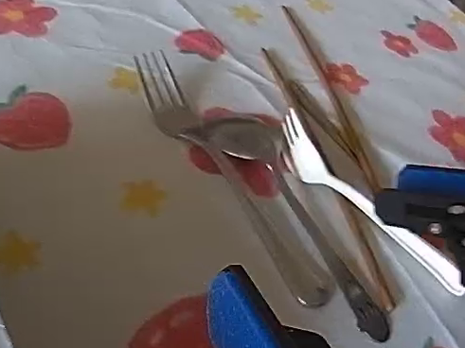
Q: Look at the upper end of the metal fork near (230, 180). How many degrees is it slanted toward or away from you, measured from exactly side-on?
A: Away by 28 deg
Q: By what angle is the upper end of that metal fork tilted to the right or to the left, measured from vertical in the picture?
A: Left by 38 deg
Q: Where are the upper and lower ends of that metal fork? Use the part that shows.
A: (133, 59) and (322, 305)
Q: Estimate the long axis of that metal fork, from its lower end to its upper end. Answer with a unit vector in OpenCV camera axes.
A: x=-0.56, y=-0.70, z=0.45
